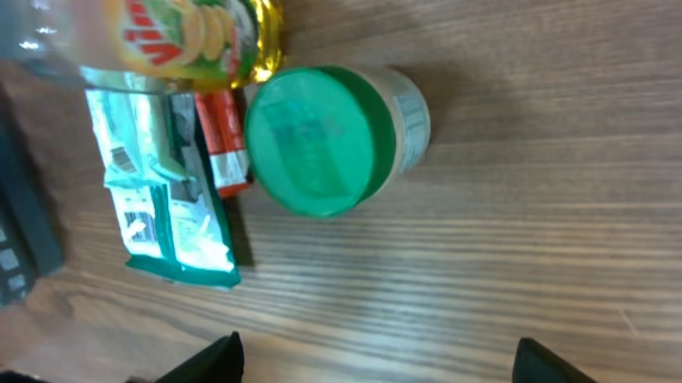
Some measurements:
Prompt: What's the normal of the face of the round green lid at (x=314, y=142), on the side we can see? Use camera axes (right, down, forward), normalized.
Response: [-0.47, 0.26, -0.84]

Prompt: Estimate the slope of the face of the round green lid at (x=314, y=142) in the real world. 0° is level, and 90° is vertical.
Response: 2°

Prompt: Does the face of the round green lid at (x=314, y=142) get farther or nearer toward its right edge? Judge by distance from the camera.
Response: nearer

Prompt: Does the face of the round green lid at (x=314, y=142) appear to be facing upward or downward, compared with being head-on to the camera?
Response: downward

